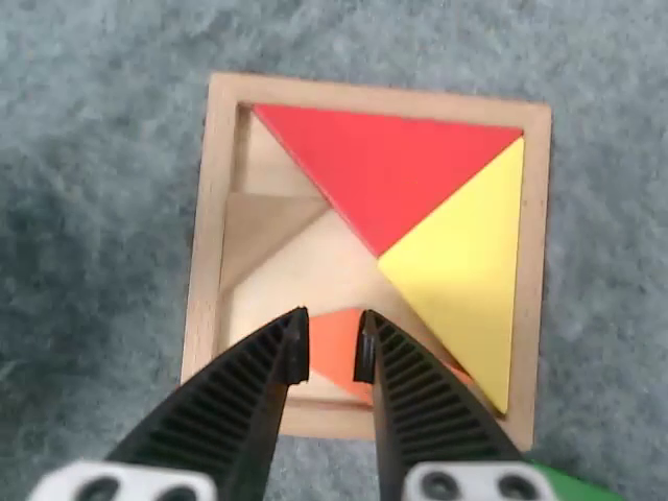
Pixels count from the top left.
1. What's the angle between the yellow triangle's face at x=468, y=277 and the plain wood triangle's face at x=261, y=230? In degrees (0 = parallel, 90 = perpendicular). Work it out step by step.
Normal (right, down, forward): (0.03, -0.06, -1.00)
Other normal: (0.08, -0.06, -0.99)
Result: 3°
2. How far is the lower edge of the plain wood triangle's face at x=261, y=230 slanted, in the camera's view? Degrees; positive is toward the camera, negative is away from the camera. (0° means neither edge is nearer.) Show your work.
Normal (right, down, forward): (0.08, -0.06, -0.99)
Result: 6
